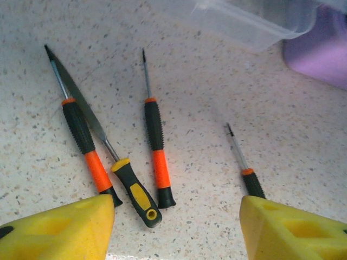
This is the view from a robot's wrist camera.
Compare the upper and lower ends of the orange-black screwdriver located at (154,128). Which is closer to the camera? Lower
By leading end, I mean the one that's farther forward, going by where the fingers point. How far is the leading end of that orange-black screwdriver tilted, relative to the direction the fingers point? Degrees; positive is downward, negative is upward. -53
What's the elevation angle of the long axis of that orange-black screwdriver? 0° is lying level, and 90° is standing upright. 4 degrees
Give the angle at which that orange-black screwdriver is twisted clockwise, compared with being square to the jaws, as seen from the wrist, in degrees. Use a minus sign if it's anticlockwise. -12
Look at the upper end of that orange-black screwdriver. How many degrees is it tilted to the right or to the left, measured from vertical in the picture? 9 degrees left
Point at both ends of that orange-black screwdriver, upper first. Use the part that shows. (142,49) and (167,207)
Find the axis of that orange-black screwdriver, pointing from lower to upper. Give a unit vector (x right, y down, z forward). [-0.16, -0.97, 0.18]
